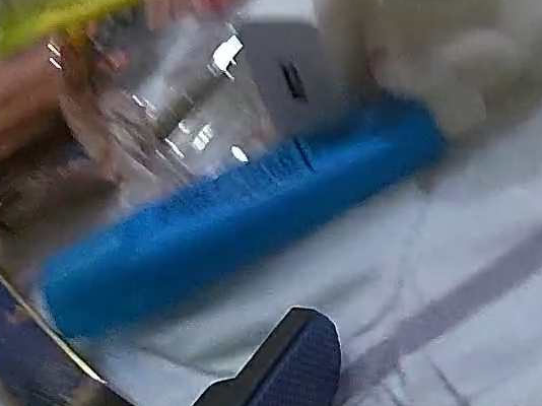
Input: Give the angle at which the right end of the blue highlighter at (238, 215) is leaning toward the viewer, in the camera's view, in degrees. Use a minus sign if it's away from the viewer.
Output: 6
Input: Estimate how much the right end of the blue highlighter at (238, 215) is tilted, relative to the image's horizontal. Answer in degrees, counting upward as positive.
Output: 29
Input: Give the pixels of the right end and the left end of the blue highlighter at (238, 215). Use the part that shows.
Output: (433, 114) and (52, 321)
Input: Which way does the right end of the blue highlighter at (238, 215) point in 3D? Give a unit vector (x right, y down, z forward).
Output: (0.89, -0.46, -0.04)
